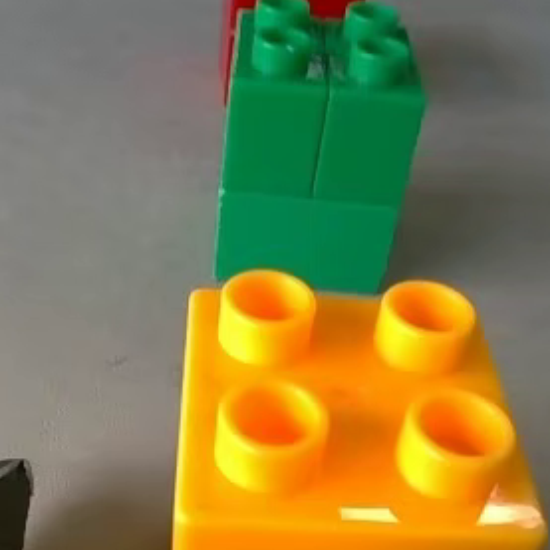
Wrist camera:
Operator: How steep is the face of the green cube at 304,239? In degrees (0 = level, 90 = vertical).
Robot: 84 degrees.
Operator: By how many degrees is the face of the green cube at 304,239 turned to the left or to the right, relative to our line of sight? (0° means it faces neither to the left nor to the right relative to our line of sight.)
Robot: 0 degrees.
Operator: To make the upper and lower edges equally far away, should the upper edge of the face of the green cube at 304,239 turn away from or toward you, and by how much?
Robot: Turn it 27 degrees away from me.
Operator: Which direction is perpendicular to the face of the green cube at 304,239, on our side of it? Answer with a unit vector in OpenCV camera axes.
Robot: [-0.02, 0.49, -0.87]
